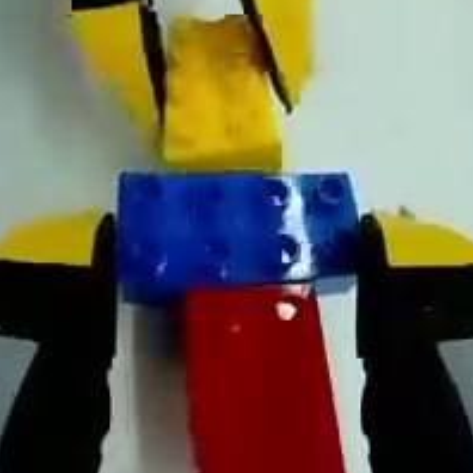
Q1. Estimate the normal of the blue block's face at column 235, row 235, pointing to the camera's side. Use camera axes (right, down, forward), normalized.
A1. x=0.07, y=-0.33, z=-0.94

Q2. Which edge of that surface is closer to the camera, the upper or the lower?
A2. the lower edge

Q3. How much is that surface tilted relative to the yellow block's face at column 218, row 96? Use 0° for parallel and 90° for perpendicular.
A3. 8°

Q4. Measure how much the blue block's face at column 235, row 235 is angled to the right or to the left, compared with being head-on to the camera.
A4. to the right by 4°

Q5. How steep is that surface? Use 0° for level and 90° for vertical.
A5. 5°

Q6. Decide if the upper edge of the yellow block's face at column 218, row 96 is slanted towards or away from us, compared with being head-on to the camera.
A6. away from us

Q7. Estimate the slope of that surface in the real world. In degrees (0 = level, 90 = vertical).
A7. 12°

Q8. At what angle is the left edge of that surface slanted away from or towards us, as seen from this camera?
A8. away from us by 6°

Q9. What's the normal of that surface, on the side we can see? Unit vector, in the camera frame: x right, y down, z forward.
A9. x=-0.06, y=-0.34, z=-0.94

